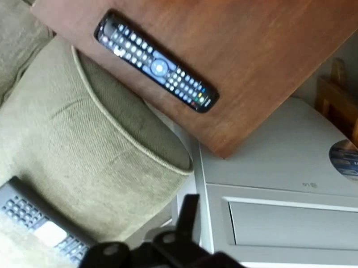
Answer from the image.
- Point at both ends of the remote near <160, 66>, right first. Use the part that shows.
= <212, 106> and <100, 21>
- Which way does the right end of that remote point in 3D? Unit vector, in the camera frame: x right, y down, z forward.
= (0.79, 0.52, 0.32)
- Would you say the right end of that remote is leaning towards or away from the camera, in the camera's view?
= away
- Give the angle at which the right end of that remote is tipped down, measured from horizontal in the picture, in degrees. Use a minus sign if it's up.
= 37
